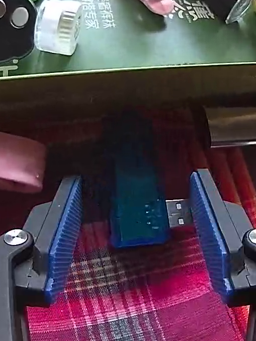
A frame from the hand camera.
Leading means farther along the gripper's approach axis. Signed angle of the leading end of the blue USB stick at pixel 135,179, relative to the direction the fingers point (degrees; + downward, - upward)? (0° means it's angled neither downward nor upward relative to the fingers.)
-37
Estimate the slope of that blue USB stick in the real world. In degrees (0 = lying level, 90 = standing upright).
5°.
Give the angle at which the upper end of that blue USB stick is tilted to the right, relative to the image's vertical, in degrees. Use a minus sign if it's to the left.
-7
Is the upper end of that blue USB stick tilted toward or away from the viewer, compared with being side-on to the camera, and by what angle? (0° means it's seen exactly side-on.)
23° away.
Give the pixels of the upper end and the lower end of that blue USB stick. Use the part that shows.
126,111 and 144,246
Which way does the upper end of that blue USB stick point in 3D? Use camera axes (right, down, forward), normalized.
(-0.11, -0.91, 0.41)
